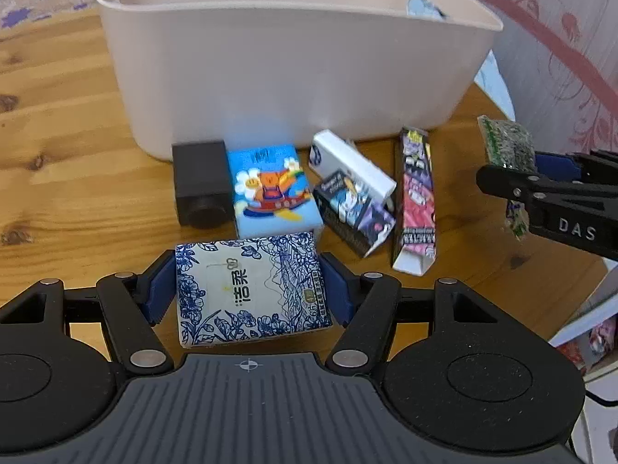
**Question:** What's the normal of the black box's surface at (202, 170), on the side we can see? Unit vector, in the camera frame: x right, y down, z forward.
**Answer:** x=0.22, y=-0.50, z=-0.84

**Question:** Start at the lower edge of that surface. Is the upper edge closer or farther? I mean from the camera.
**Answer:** Farther.

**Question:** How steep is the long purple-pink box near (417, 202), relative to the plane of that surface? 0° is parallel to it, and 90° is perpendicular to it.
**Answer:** 1 degree.

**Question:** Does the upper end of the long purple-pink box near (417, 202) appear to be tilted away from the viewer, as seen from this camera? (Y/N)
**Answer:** Y

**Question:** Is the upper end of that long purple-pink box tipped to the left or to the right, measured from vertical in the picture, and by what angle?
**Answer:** Left by 1 degree.

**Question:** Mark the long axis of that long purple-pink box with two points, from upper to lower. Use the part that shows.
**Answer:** (413, 129) and (416, 276)

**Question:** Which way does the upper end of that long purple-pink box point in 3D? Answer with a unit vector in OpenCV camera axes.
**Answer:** x=0.19, y=-0.83, z=0.53

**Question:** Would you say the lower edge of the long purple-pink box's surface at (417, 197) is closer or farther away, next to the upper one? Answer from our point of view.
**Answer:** Closer.

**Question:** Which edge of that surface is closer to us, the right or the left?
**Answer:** Left.

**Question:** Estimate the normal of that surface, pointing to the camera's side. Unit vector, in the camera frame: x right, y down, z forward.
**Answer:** x=0.22, y=-0.50, z=-0.84

